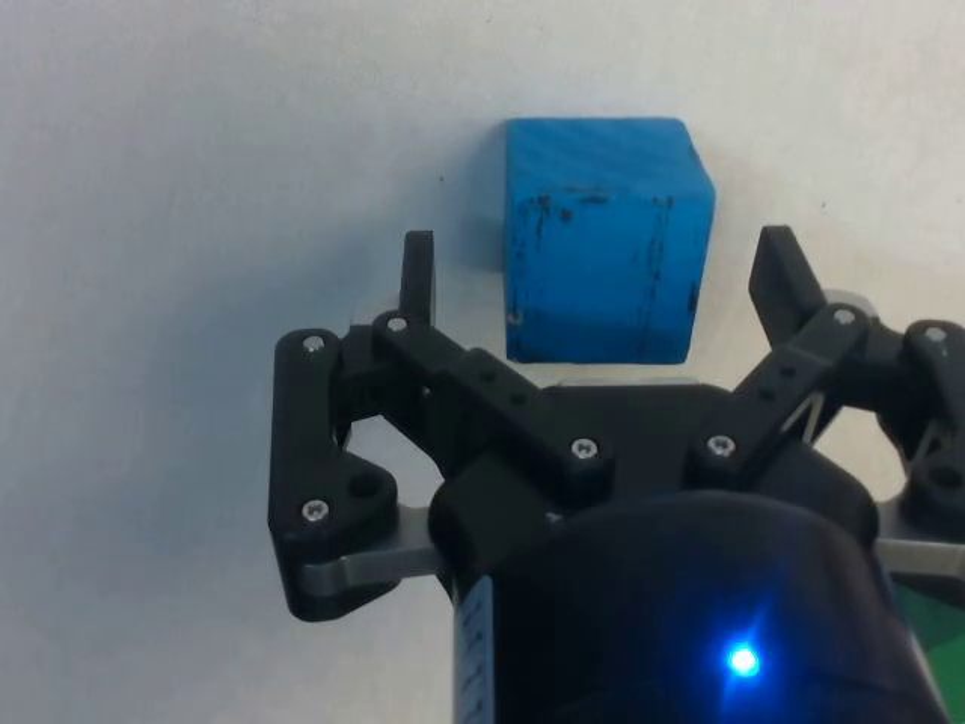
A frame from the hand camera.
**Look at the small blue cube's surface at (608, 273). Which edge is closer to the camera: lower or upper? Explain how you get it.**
Normal (right, down, forward): (-0.01, 0.56, -0.83)
Result: The upper edge

